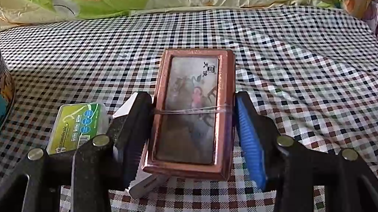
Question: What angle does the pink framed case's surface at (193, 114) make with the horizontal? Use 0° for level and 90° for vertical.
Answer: 25 degrees

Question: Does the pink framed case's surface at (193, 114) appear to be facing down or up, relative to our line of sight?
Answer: Up

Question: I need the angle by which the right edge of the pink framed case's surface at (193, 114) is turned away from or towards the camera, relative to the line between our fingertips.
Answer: Towards by 8 degrees

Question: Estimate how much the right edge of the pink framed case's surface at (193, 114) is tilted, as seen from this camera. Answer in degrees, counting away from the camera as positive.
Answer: -8

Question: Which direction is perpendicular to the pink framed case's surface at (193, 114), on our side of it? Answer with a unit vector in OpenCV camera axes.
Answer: x=-0.15, y=-0.35, z=-0.92

